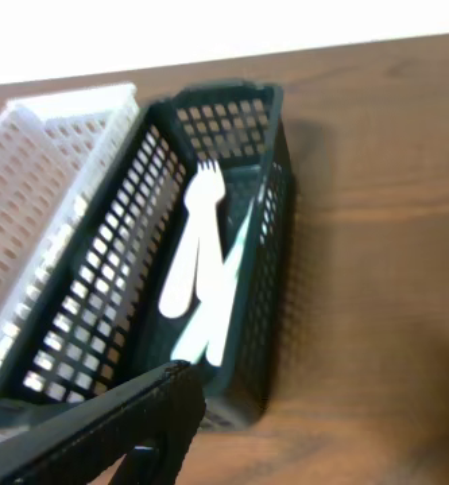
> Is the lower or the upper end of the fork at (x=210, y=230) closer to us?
the lower end
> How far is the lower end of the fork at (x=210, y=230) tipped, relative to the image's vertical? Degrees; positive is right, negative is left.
-4
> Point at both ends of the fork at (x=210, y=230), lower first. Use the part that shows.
(x=206, y=301) and (x=215, y=161)
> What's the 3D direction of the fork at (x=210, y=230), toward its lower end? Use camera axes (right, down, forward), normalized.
(-0.02, 0.74, -0.67)
